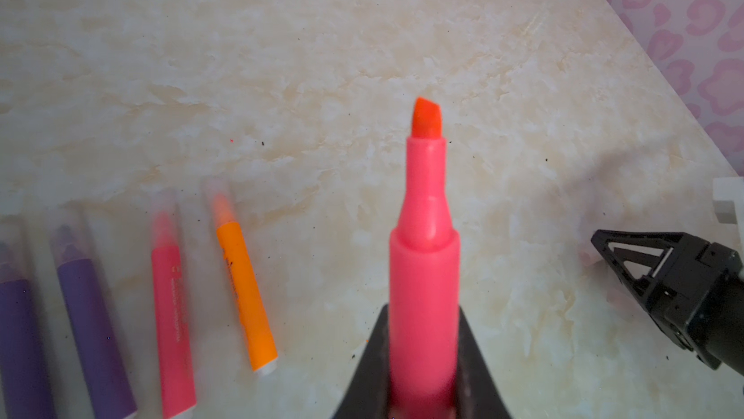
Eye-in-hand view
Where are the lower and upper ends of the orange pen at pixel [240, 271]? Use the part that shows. [267, 373] and [215, 176]
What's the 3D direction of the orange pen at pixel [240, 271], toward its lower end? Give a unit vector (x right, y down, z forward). (0.42, 0.87, -0.24)
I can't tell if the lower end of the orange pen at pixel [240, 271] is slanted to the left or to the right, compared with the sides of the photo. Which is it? Right.
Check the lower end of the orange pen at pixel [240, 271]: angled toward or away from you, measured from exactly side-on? Toward.
